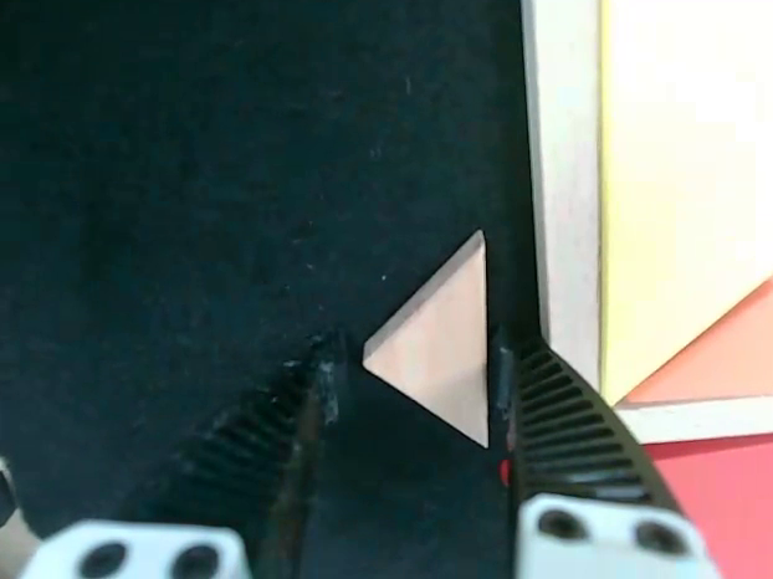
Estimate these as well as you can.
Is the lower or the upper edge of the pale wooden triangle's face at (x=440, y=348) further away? Lower.
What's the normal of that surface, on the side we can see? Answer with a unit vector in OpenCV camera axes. [0.01, 0.50, -0.86]
